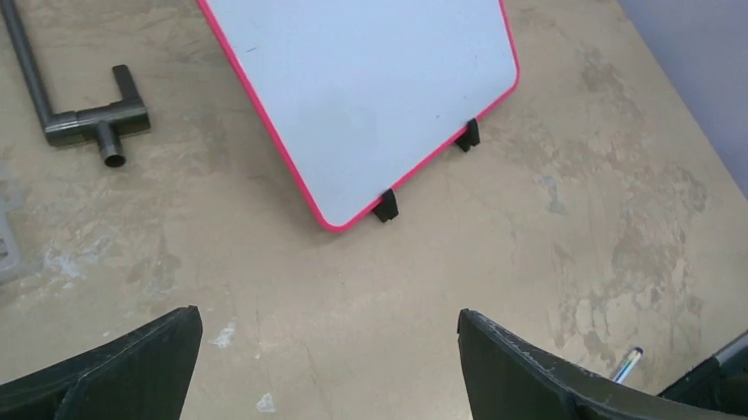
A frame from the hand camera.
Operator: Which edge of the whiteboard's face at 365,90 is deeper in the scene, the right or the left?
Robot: right
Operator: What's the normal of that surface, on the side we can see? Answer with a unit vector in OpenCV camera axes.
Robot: [0.63, 0.07, -0.77]
